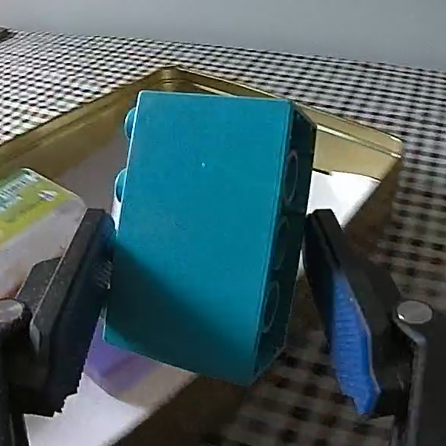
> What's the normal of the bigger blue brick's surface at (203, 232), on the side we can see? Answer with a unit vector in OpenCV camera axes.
(-0.31, 0.06, -0.95)
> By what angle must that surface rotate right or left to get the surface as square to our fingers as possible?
turn it right by 23°
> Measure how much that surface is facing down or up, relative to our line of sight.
down by 5°
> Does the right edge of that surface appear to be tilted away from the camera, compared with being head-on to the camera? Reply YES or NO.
NO
